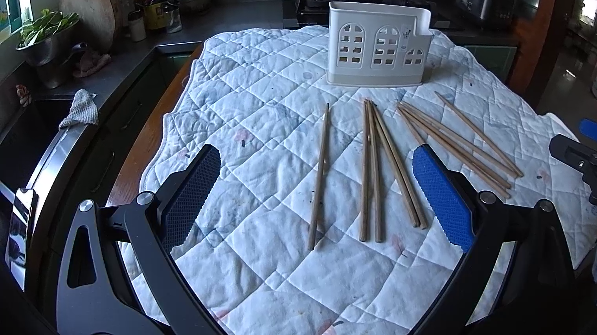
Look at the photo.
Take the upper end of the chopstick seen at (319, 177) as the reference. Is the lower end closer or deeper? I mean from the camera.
closer
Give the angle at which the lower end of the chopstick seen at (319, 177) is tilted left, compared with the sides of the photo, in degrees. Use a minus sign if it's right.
7
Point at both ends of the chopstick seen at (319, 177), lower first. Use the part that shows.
(310, 250) and (328, 103)
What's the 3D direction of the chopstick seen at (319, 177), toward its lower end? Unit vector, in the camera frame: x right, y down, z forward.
[-0.16, 0.78, -0.60]
